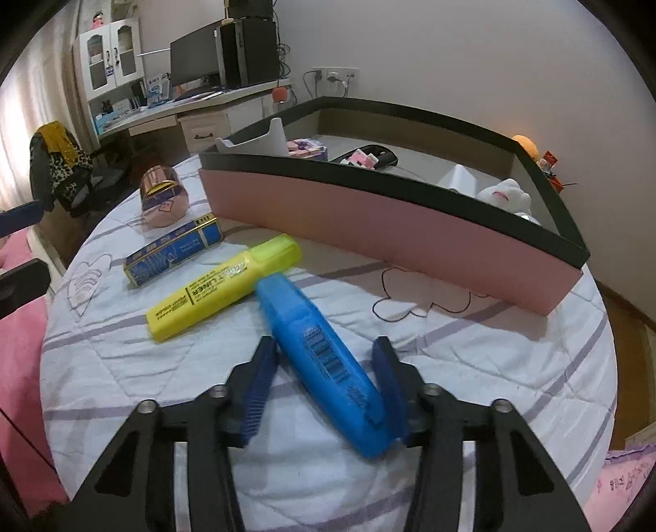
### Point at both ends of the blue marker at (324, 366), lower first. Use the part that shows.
(386, 453) and (266, 276)

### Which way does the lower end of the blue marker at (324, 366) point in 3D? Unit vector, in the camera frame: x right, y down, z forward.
x=0.54, y=0.67, z=-0.51

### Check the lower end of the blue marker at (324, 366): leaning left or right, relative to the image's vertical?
right

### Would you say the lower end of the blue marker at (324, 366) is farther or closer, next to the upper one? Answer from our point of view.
closer

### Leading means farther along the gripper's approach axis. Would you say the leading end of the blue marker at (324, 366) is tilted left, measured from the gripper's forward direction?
yes

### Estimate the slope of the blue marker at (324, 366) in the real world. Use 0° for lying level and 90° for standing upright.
6°

